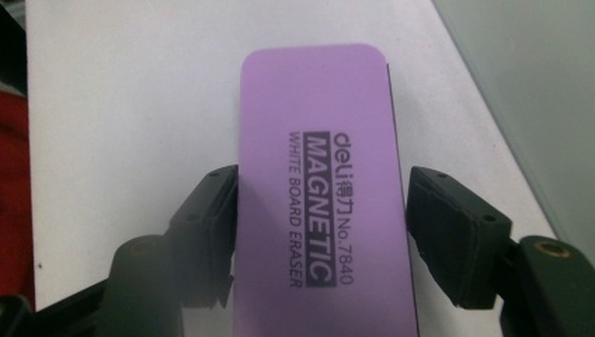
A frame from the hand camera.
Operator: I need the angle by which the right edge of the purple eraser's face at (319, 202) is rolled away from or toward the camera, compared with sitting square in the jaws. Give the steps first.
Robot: Normal (right, down, forward): (-0.08, -0.24, -0.97)
Line between the fingertips: (1.00, 0.01, 0.01)
Result: Toward by 5 degrees
